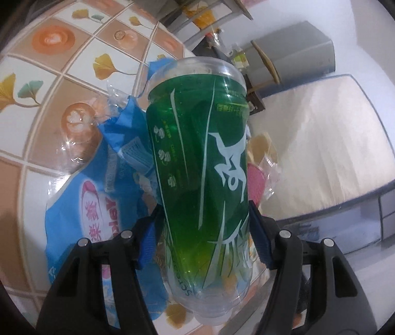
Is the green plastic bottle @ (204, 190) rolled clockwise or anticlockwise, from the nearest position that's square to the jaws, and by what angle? 5 deg anticlockwise
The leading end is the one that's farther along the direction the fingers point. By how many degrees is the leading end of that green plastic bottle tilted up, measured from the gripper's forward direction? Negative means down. 75
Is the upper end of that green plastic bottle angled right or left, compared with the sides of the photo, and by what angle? 5 deg left
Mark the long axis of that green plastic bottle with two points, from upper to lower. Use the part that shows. (194, 55) and (216, 322)
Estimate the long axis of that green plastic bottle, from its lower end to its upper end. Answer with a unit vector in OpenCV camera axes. (-0.08, -1.00, -0.02)
